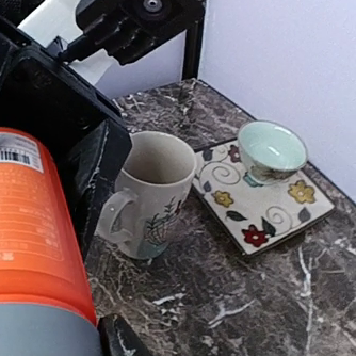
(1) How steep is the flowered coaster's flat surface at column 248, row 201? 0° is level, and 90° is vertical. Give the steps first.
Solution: Normal (right, down, forward): [0.18, -0.74, -0.65]
Up: [0.18, -0.73, -0.66]
Result: 1 deg
